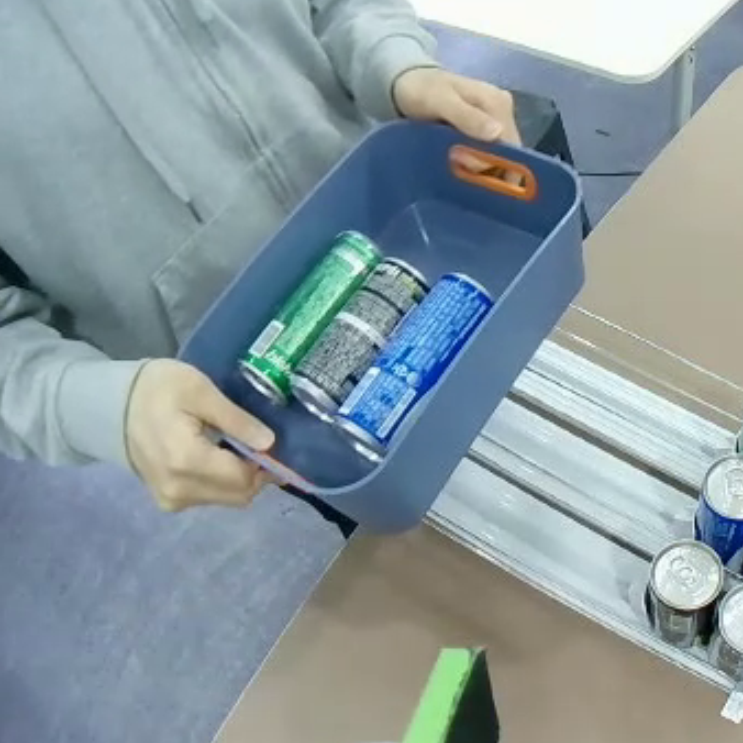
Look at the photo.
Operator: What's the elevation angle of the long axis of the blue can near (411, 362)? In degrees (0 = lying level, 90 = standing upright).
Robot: 3°
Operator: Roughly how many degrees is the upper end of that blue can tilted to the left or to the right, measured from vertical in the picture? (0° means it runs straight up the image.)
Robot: to the right by 37°
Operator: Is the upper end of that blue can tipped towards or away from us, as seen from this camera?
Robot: away from us
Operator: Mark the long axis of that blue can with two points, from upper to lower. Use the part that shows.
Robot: (473, 281) and (351, 445)
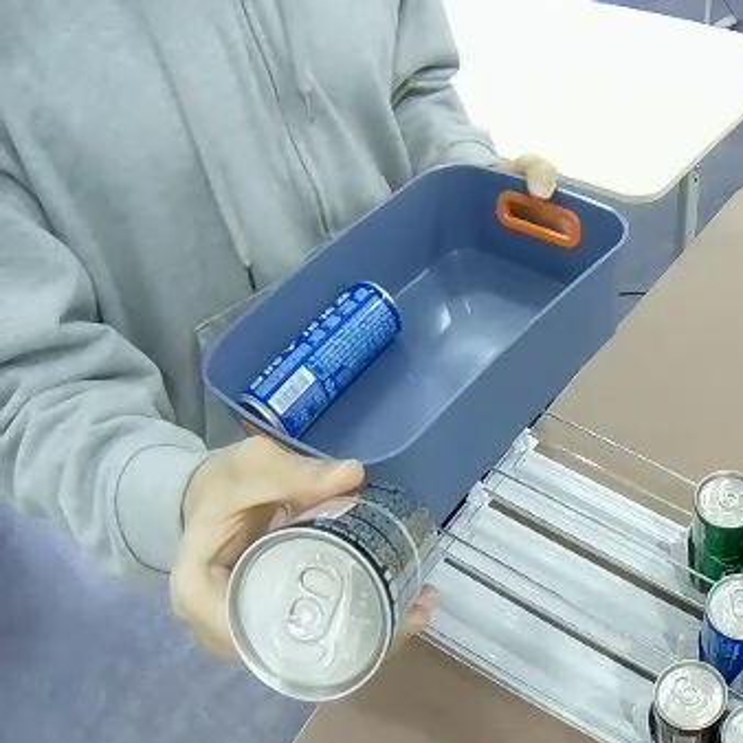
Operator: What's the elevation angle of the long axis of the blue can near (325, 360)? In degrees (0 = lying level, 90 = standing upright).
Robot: 3°
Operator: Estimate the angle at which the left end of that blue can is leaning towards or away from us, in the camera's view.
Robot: towards us by 24°
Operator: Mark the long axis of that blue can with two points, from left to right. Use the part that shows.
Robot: (261, 424) and (391, 298)
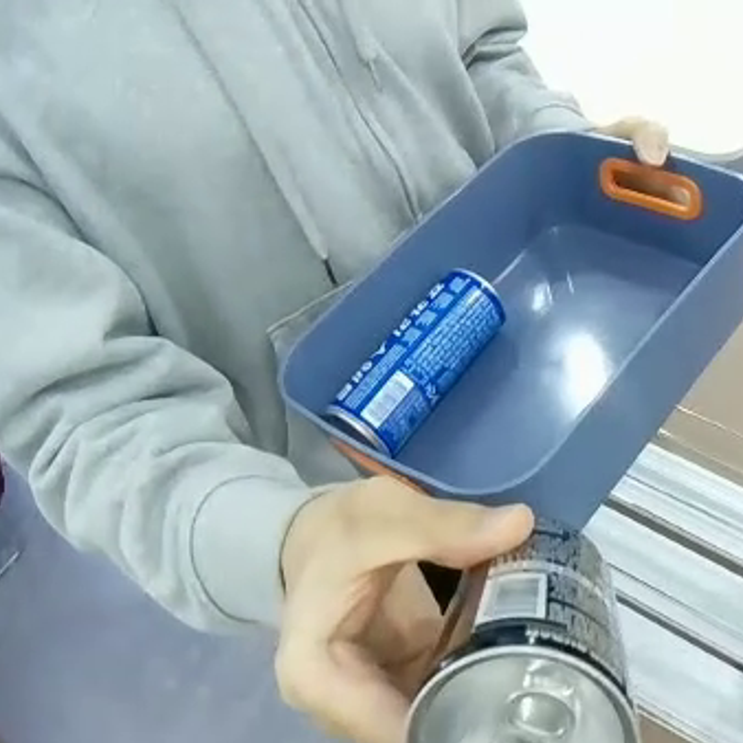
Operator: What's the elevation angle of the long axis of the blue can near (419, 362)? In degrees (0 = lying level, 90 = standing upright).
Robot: 1°
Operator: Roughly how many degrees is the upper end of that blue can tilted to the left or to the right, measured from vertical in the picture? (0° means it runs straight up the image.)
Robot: to the right by 40°
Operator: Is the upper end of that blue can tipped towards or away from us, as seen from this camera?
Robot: away from us
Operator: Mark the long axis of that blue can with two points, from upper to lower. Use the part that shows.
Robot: (487, 283) and (354, 442)
